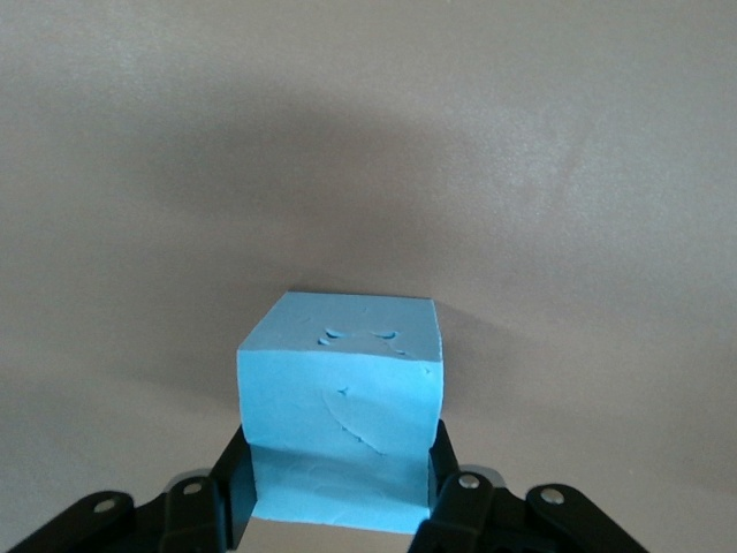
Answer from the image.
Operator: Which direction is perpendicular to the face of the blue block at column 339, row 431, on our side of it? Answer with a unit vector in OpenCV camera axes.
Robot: (-0.07, 0.25, -0.97)
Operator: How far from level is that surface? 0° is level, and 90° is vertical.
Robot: 1°.
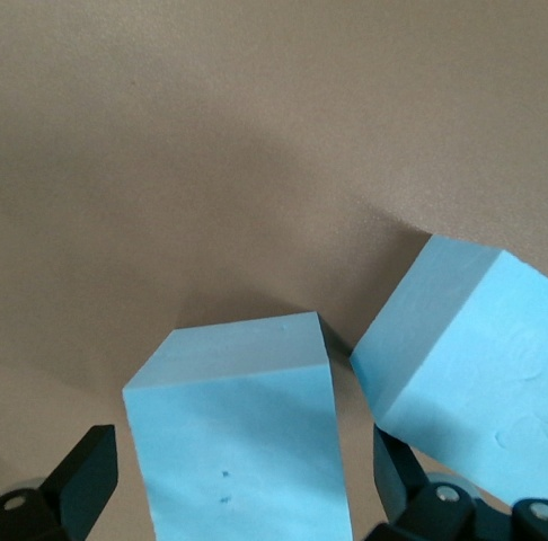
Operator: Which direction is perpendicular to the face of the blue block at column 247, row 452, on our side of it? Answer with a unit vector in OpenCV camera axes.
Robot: (-0.03, 0.12, -0.99)
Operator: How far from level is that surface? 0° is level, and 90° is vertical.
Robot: 2°.
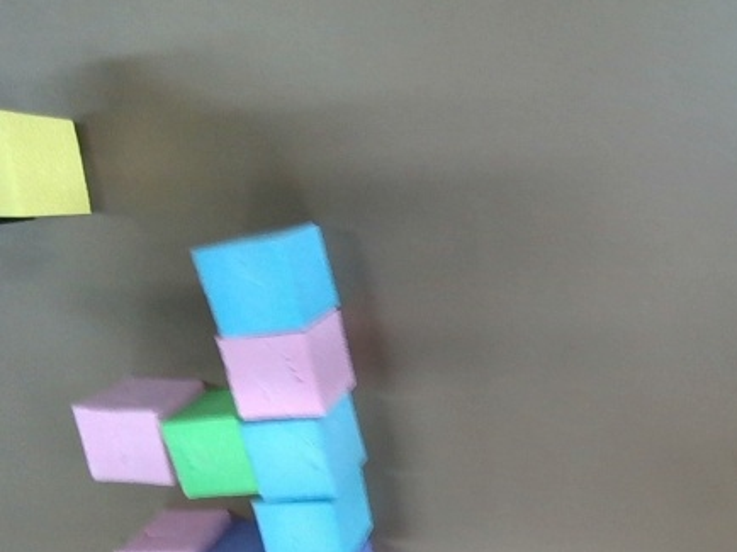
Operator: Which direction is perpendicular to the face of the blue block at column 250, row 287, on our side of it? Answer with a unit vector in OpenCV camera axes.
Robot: (-0.33, 0.25, -0.91)
